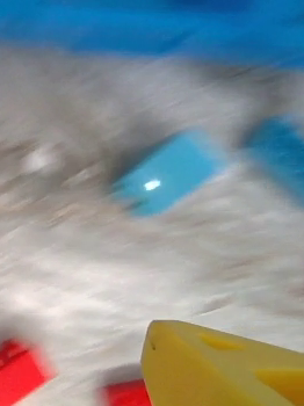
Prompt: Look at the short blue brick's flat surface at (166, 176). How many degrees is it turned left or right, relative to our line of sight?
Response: left by 1 deg

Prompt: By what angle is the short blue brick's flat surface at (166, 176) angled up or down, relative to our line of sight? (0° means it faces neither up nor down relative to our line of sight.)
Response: down by 21 deg

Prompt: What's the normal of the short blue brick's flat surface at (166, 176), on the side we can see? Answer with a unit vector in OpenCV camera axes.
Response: [-0.04, 0.41, -0.91]

